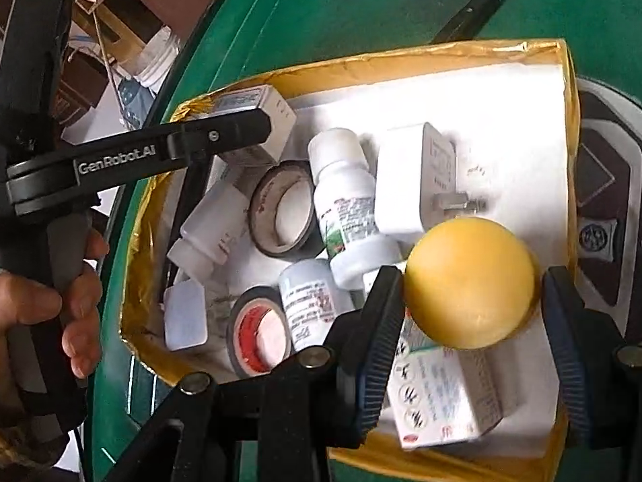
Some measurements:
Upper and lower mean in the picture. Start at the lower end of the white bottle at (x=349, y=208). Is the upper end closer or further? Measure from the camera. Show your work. Ends: upper (x=332, y=128); lower (x=368, y=286)
Axis, lower to upper (right, down, forward): x=-0.17, y=-0.88, z=0.45
Result: further
